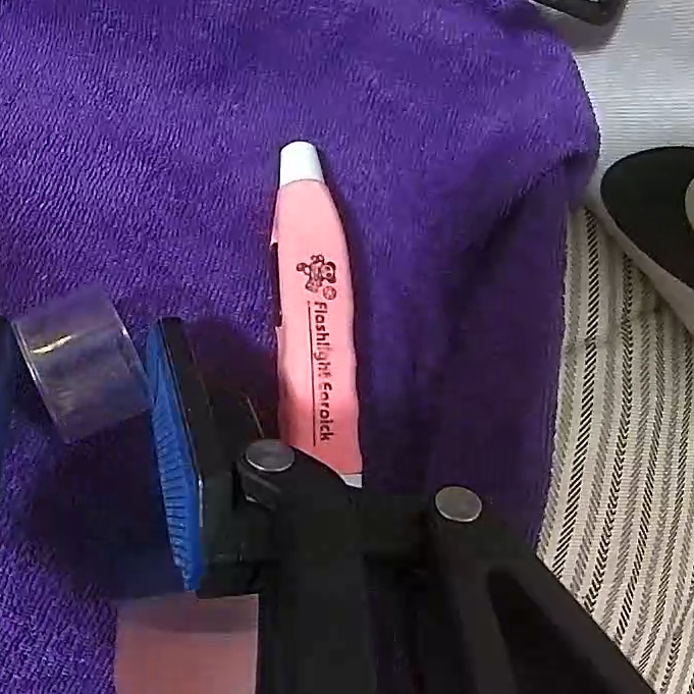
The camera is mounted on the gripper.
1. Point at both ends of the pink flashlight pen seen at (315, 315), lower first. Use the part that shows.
(320, 490) and (297, 141)
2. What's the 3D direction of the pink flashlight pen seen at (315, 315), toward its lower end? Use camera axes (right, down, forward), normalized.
(0.09, 0.97, -0.23)
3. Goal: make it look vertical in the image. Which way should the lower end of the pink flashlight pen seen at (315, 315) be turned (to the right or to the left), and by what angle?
turn it 4 degrees left
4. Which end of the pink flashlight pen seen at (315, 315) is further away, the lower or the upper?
upper
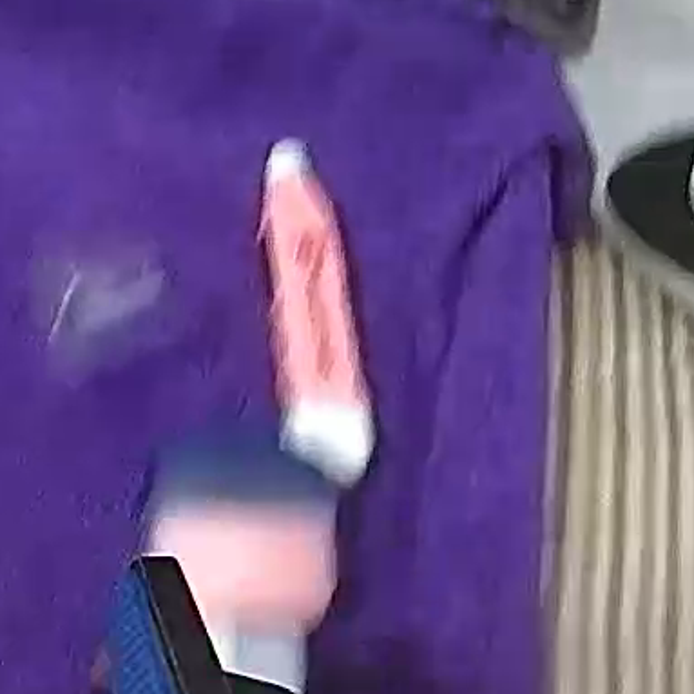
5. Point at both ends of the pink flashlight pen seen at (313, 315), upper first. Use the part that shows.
(283, 142) and (336, 489)
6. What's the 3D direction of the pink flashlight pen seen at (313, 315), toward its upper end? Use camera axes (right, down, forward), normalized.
(-0.14, -0.81, 0.57)
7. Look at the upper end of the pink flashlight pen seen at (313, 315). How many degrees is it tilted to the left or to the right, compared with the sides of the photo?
9 degrees left
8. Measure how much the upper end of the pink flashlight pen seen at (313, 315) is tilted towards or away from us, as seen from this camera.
37 degrees away
